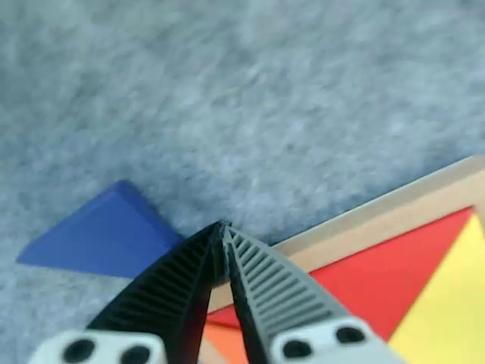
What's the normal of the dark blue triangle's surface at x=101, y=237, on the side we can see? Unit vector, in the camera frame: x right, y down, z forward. x=-0.02, y=0.49, z=-0.87
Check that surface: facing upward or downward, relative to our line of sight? downward
